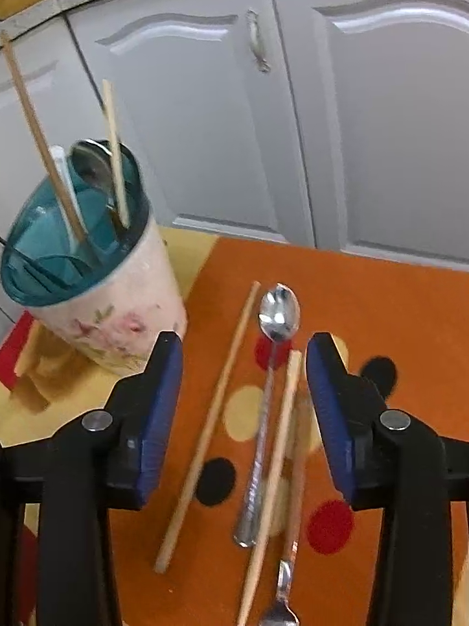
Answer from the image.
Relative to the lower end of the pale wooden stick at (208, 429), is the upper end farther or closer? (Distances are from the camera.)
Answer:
farther
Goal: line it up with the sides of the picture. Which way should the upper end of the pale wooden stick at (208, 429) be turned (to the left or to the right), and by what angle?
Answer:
turn it 18 deg to the left
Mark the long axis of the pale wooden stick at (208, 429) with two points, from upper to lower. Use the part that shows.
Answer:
(255, 280) and (159, 573)
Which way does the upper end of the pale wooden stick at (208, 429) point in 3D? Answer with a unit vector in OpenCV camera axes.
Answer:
(0.27, -0.82, 0.51)
